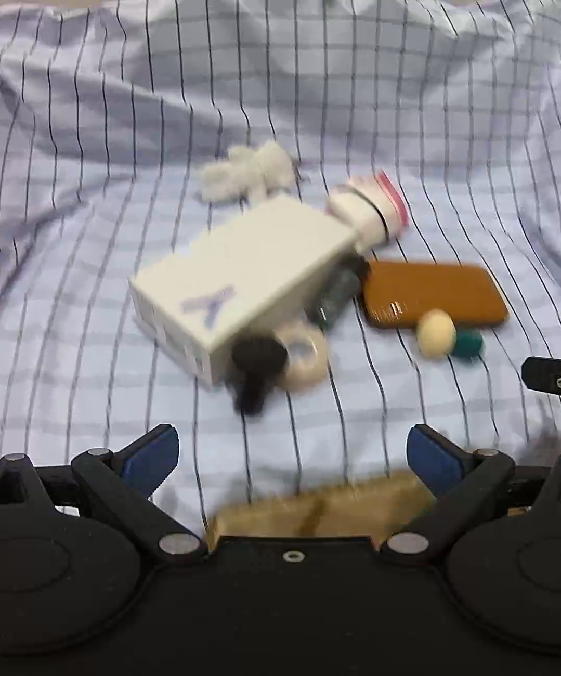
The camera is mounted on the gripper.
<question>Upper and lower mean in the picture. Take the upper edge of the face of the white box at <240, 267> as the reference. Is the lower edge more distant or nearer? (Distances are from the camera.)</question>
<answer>nearer</answer>
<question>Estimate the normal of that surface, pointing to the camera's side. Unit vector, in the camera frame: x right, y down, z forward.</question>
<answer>(0.11, -0.60, -0.79)</answer>
